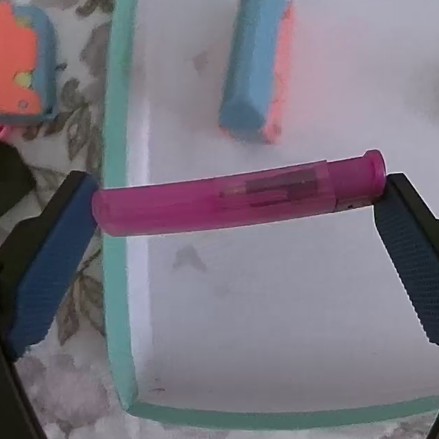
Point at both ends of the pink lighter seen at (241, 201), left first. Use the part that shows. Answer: (93, 216) and (387, 175)
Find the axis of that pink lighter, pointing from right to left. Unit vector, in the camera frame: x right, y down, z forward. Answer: [-0.98, 0.12, 0.17]
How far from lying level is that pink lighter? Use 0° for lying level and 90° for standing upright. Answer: 3 degrees
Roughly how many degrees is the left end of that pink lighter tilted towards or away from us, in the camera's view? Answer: away by 8 degrees
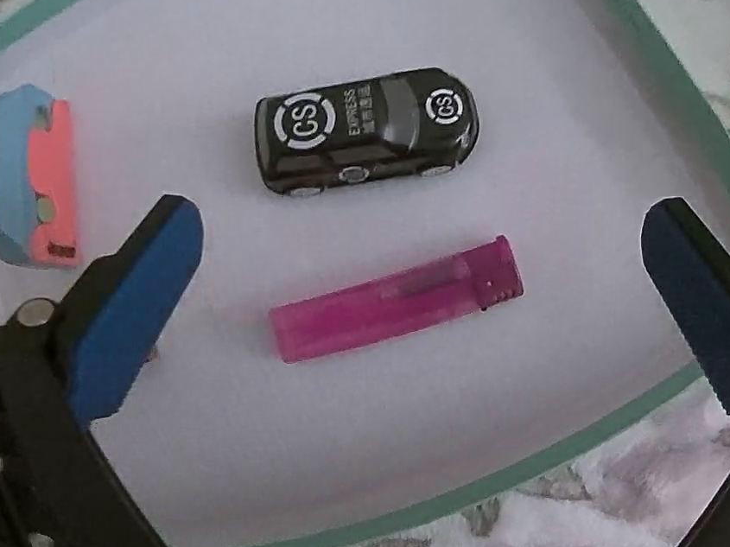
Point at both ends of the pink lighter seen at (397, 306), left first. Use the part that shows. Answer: (274, 338) and (517, 264)
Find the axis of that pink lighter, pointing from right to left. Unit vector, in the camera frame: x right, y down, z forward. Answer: [-0.93, 0.30, 0.21]
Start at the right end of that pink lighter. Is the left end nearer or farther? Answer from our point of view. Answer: farther
